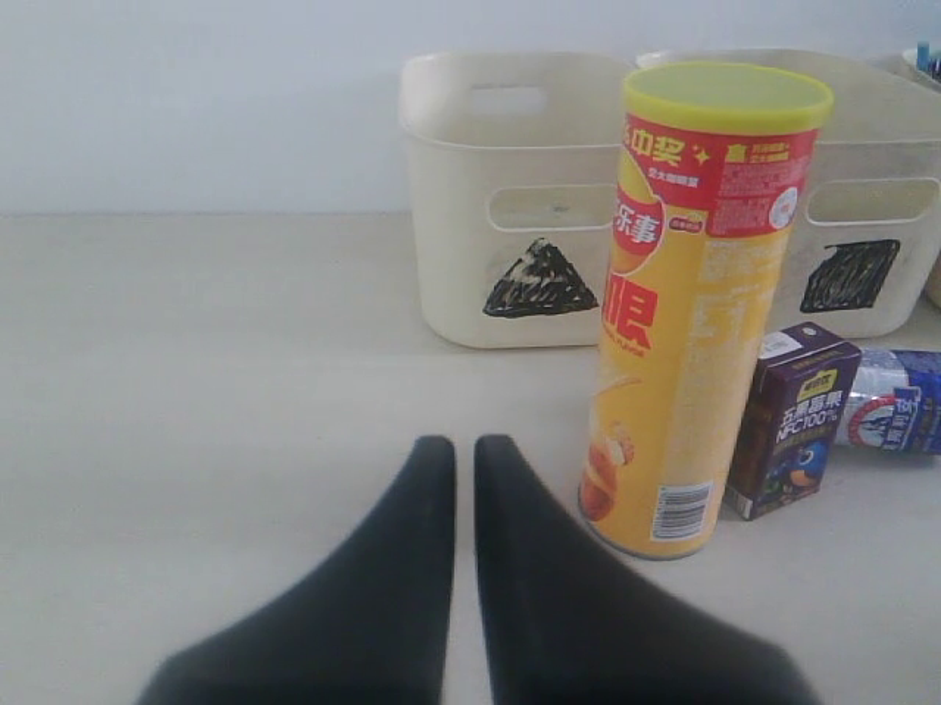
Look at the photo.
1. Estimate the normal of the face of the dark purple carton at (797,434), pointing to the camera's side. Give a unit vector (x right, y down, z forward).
(0.35, 0.55, -0.76)
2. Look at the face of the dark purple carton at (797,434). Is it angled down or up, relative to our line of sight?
Down.
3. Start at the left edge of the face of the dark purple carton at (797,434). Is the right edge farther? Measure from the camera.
Yes.
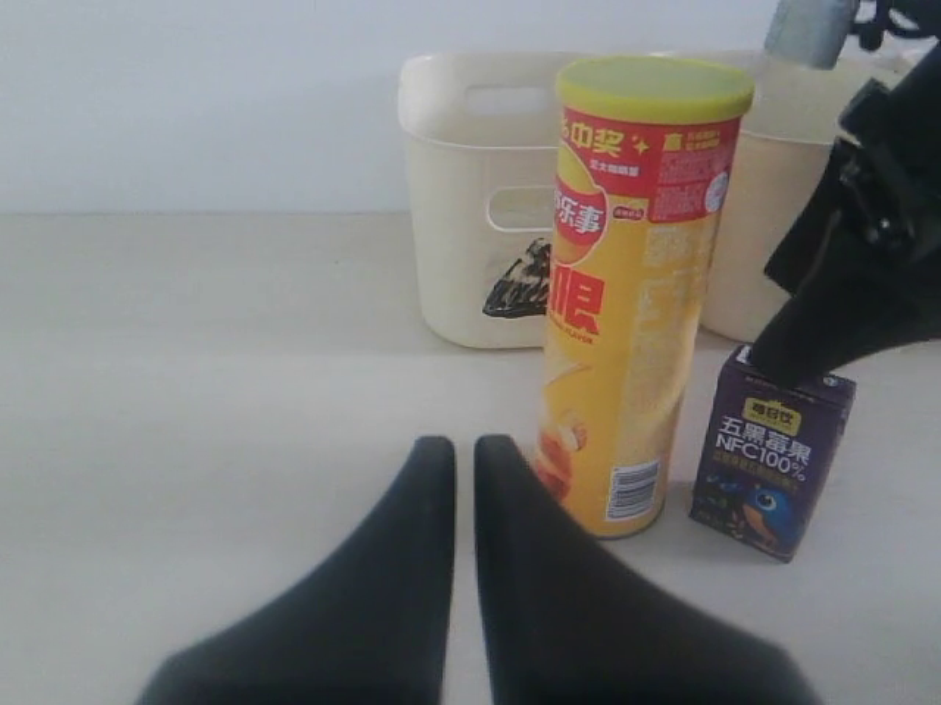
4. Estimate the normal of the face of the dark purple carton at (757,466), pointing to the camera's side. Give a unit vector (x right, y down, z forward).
(-0.51, 0.52, -0.69)
